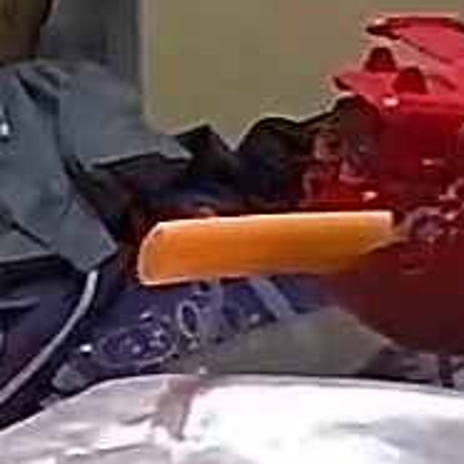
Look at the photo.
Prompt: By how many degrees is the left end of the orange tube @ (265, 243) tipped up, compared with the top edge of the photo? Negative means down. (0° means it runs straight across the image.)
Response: -4

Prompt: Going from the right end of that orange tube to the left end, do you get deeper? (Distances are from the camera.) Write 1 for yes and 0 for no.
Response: 0

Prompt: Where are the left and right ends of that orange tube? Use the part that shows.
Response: (136, 256) and (394, 237)

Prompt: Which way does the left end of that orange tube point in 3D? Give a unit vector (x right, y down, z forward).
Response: (-0.93, 0.00, -0.37)

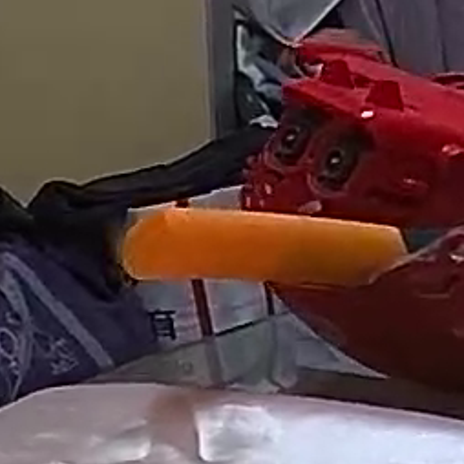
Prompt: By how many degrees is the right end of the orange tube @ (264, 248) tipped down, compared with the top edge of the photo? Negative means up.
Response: 4

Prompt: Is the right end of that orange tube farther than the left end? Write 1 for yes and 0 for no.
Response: 1

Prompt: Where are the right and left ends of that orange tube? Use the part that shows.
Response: (408, 262) and (120, 242)

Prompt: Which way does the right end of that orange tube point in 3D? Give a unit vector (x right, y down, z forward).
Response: (0.86, 0.08, 0.51)

